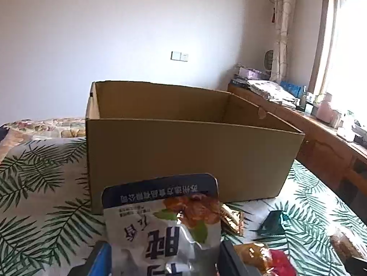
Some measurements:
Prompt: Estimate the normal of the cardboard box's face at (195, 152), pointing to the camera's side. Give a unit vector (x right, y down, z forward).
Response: (0.34, 0.45, -0.83)

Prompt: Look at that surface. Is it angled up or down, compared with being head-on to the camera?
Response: down

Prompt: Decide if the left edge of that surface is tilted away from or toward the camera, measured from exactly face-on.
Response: toward

